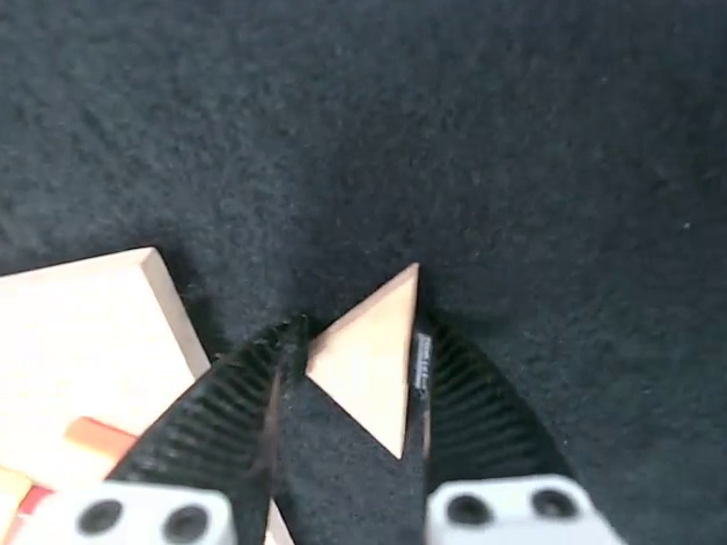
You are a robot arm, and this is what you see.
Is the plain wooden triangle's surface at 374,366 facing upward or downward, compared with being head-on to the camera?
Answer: Down
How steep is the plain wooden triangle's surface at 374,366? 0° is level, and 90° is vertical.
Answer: 7 deg
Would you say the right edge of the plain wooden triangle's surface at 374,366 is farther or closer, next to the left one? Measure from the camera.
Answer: Closer
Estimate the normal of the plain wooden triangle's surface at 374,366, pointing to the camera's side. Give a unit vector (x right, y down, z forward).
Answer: (-0.15, 0.47, -0.87)
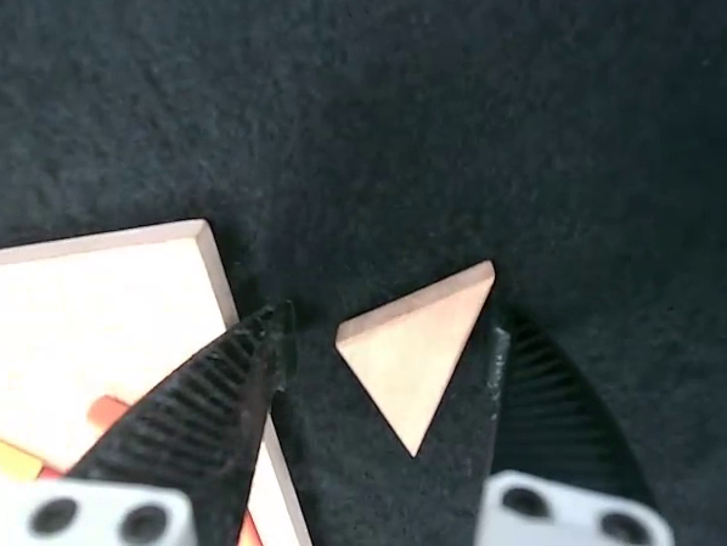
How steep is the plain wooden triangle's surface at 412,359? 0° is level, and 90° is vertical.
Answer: 4 deg
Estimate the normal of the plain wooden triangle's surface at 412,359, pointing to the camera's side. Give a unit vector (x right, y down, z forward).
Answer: (0.07, 0.54, -0.84)
